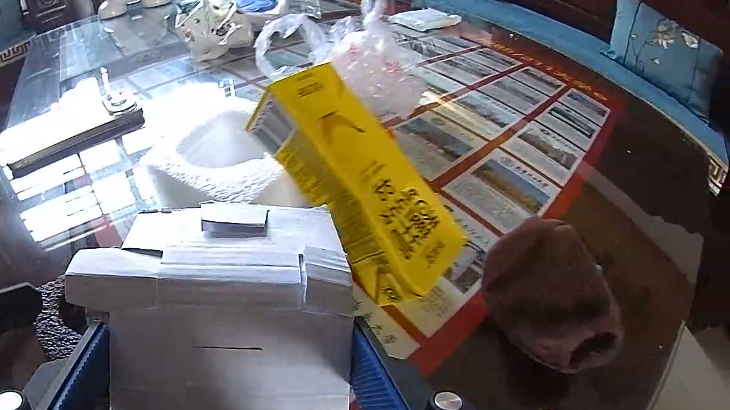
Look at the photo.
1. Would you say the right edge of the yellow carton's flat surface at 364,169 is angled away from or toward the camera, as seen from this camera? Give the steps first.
Normal (right, down, forward): x=0.59, y=-0.35, z=-0.73
Result: away
